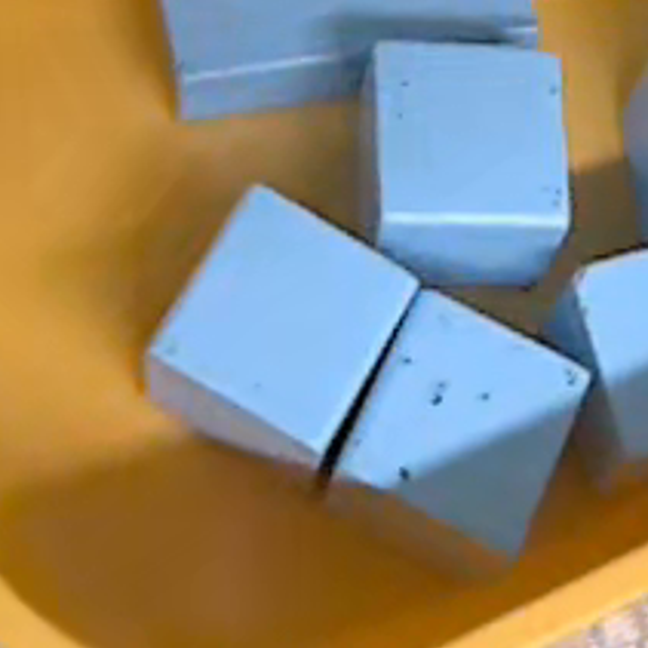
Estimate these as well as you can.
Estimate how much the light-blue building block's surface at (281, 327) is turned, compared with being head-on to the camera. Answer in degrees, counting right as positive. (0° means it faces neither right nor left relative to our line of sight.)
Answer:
2
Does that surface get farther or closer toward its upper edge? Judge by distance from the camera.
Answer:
Farther.
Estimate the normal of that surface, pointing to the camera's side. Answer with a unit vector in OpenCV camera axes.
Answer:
x=0.06, y=-0.28, z=-0.96
